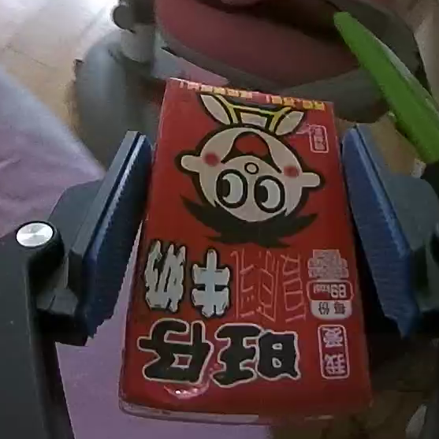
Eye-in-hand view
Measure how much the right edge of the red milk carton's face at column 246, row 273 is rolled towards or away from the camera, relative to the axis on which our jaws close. 7° away.
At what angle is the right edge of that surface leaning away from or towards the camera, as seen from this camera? 8° away.
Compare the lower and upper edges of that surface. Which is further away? Upper.
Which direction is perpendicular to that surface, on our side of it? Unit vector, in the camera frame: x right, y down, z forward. [0.09, -0.42, -0.90]
